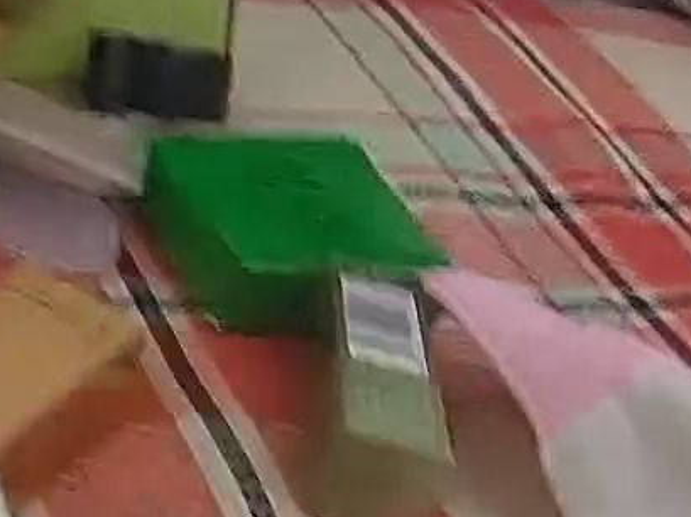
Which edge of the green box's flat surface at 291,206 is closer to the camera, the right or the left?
Left.
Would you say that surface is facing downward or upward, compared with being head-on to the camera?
Up.
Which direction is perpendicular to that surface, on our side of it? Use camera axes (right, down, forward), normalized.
(0.31, -0.80, -0.51)
